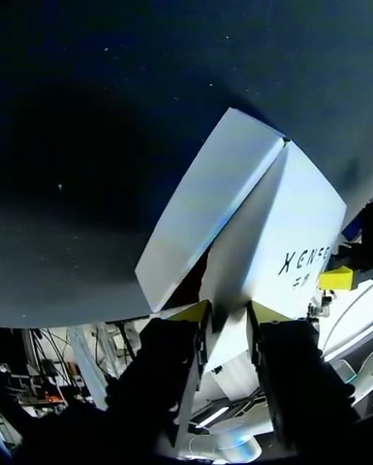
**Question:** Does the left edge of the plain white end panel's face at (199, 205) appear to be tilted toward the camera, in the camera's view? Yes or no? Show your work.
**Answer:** Normal (right, down, forward): [-0.72, 0.03, -0.69]
Result: No.

